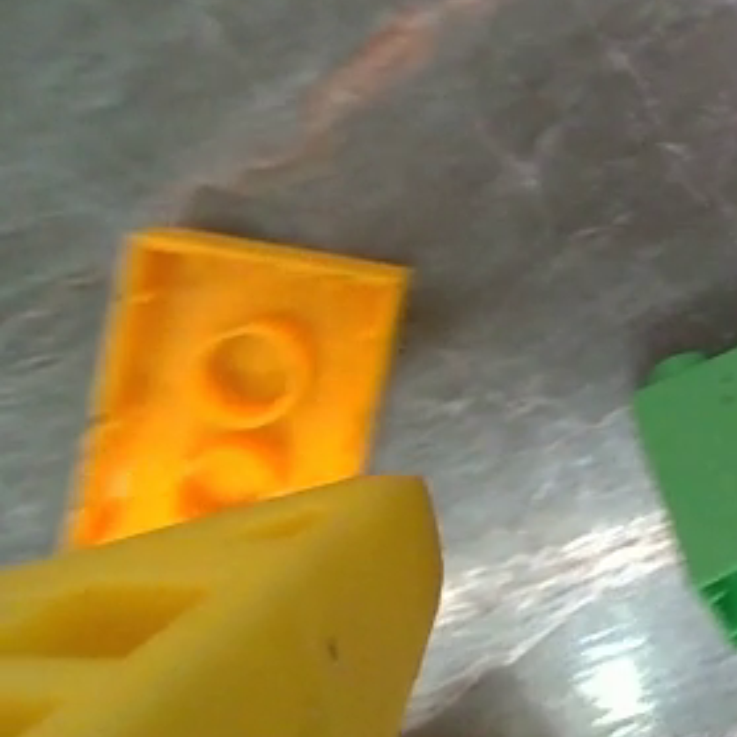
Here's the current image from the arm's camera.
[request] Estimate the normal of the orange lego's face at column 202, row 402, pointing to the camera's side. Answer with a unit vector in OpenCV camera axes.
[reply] x=-0.20, y=0.24, z=-0.95
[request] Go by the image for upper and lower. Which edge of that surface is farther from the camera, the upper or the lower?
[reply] Lower.
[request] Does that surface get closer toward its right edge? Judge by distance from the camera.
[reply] Yes.
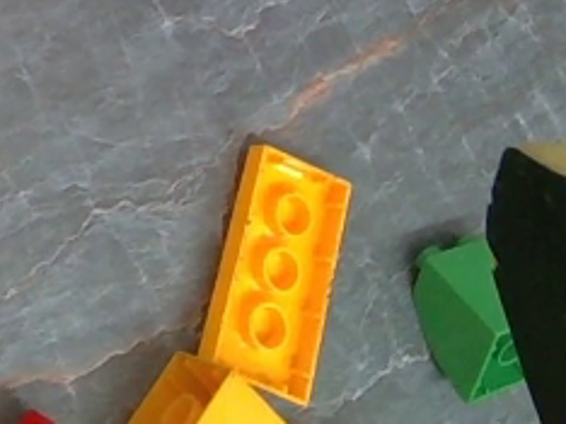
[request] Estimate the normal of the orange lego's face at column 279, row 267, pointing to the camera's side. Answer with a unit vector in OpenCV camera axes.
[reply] x=0.50, y=-0.03, z=-0.87
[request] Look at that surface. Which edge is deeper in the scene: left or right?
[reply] Right.
